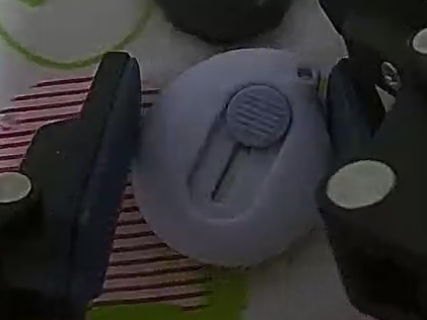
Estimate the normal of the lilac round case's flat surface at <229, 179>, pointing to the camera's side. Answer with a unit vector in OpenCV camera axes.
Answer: [-0.11, -0.07, -0.99]
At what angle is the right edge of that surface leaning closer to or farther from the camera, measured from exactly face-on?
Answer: 5° closer to the camera
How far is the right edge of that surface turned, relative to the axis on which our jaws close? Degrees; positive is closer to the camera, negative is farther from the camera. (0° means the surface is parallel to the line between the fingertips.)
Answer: 6
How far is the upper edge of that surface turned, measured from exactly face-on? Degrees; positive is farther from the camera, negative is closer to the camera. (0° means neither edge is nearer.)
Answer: 2
